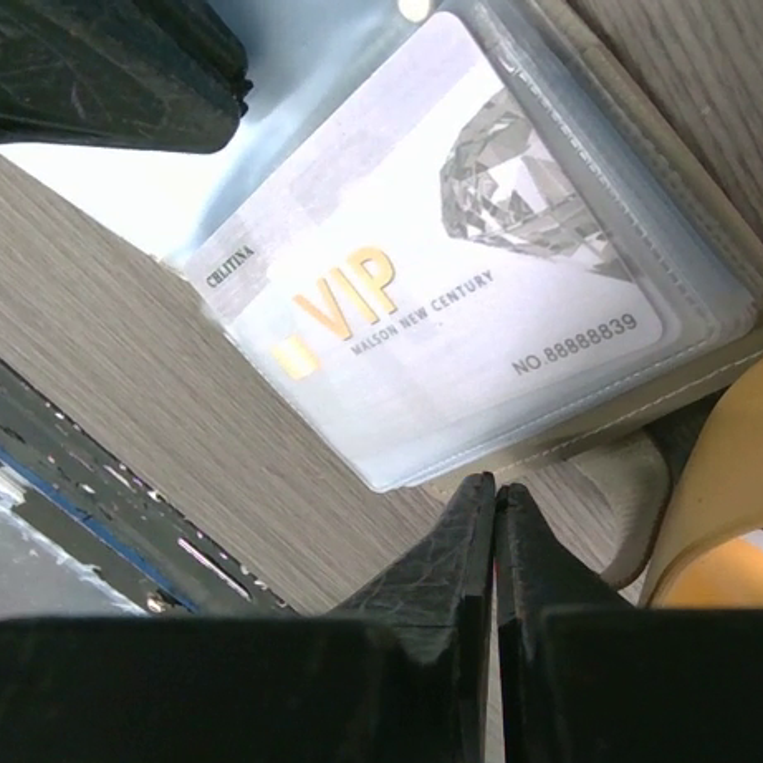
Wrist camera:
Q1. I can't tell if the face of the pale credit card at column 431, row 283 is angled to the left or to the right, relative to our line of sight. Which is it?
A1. Left.

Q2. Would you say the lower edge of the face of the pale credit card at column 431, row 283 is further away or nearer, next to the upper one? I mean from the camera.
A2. Further away.

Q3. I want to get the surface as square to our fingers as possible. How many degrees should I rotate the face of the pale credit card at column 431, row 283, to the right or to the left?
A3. Turn it right by 22 deg.

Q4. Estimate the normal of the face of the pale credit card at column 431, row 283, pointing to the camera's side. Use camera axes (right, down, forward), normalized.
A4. [-0.48, 0.60, -0.64]

